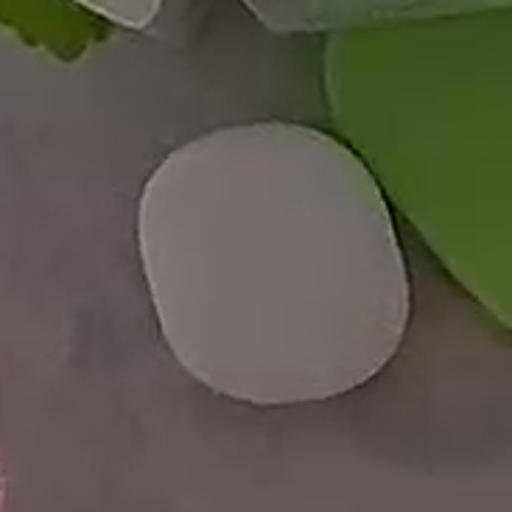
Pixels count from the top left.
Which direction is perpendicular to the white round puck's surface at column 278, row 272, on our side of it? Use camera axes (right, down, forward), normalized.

[-0.11, 0.01, -0.99]

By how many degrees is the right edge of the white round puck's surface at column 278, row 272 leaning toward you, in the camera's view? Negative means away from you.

6

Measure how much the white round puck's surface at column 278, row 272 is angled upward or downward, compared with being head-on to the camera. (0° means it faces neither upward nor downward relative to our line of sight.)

1 deg down

